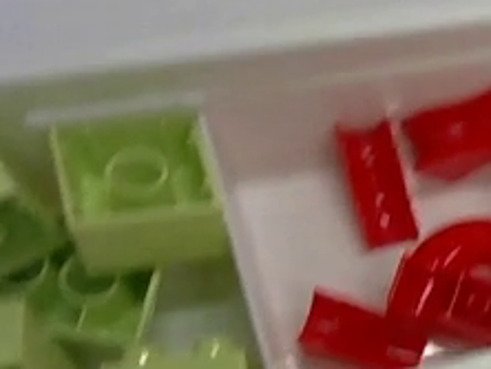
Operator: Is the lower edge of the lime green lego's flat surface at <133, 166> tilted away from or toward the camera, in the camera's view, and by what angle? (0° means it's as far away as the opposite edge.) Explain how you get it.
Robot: Normal (right, down, forward): (0.00, -0.50, -0.86)
Result: 31 deg toward the camera.
